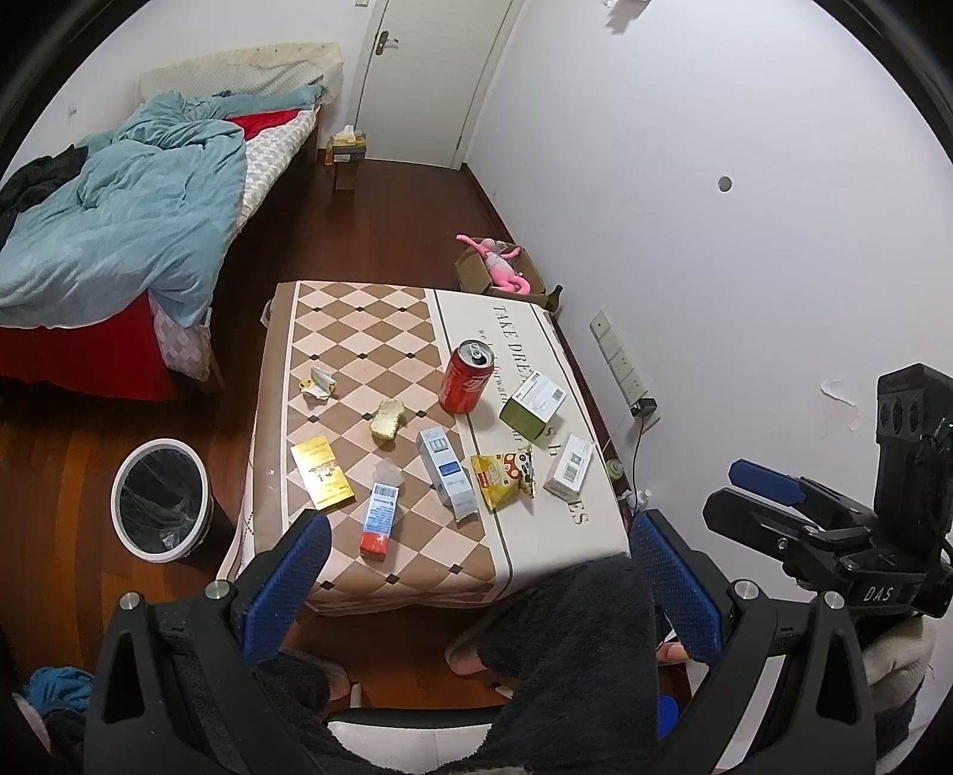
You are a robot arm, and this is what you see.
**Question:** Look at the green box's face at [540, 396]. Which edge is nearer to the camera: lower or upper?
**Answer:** The lower edge.

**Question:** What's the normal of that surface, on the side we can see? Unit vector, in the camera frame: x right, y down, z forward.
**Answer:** [0.30, -0.58, -0.76]

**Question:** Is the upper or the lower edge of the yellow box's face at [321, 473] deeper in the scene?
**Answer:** The upper edge.

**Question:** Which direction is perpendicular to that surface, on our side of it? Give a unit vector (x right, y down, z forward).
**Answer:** [0.24, -0.59, -0.77]

